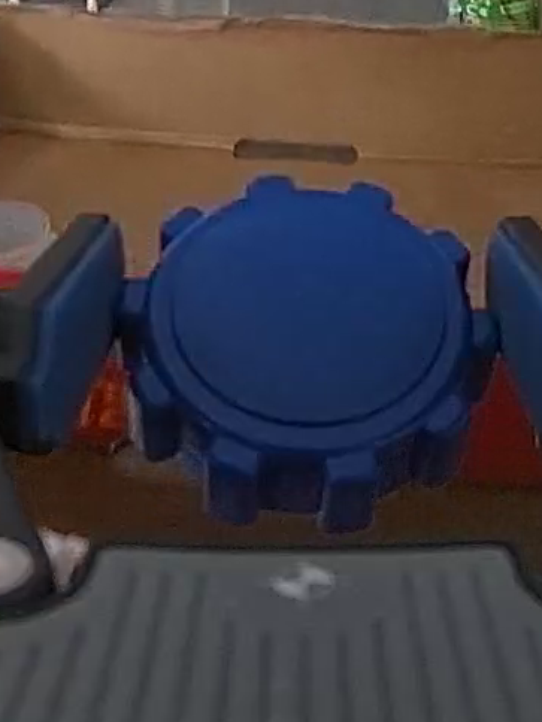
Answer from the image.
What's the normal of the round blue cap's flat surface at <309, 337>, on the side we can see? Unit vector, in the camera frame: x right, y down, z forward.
(0.01, -0.48, -0.88)

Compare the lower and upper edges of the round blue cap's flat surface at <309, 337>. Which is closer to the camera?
the lower edge

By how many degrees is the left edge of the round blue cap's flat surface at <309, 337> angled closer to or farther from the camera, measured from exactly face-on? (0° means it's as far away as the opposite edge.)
3° closer to the camera

